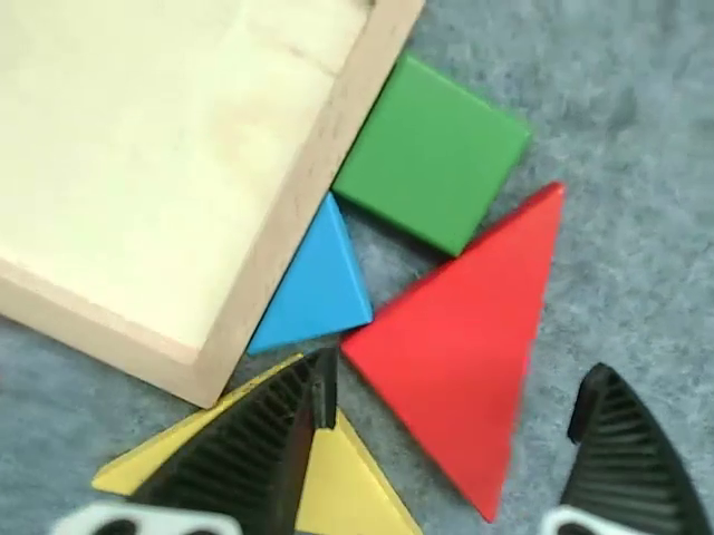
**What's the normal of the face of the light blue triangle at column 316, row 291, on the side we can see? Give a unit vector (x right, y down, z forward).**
[-0.07, 0.23, -0.97]

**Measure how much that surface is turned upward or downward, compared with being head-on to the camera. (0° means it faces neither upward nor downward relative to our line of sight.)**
down by 16°

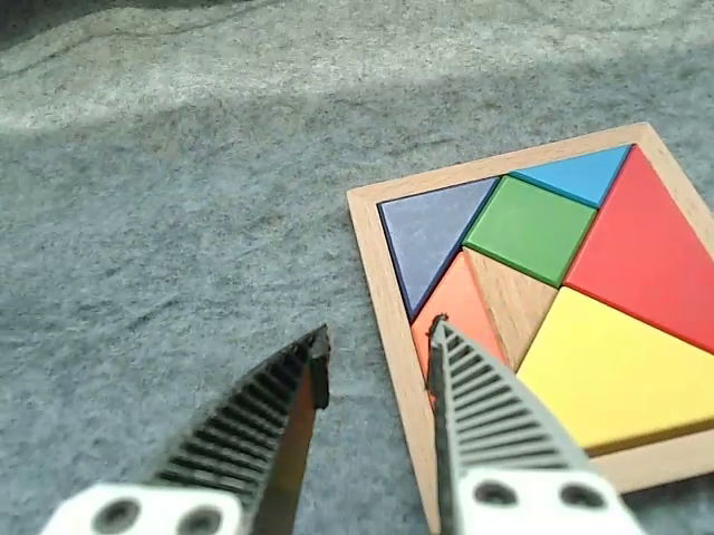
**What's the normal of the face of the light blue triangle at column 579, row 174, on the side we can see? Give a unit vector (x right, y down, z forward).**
[-0.11, -0.50, -0.86]

